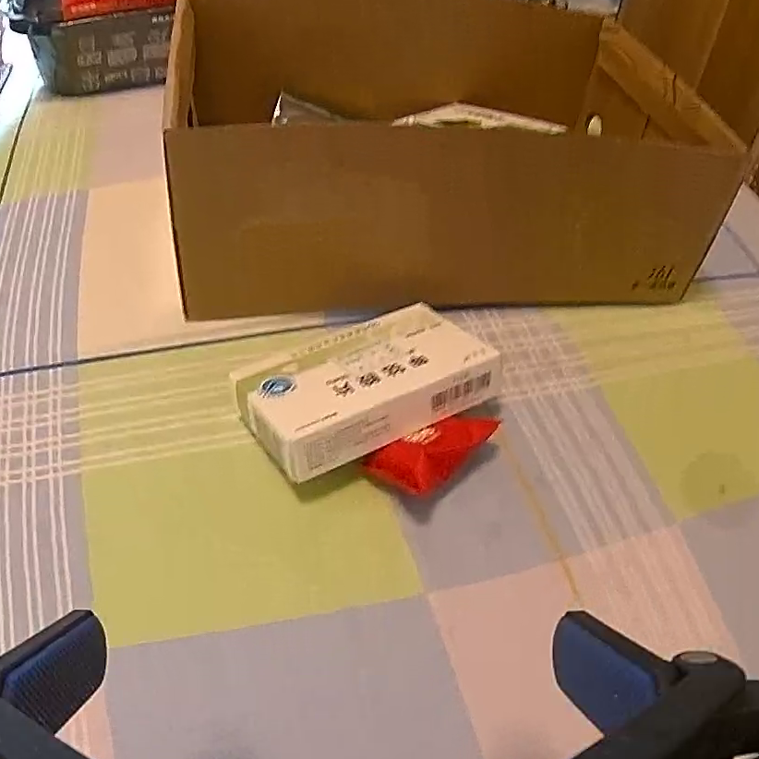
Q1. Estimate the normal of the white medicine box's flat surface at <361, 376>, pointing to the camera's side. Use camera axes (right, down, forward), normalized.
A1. [-0.04, -0.83, -0.55]

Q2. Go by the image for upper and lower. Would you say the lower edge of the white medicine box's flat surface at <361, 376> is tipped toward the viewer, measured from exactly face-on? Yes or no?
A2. yes

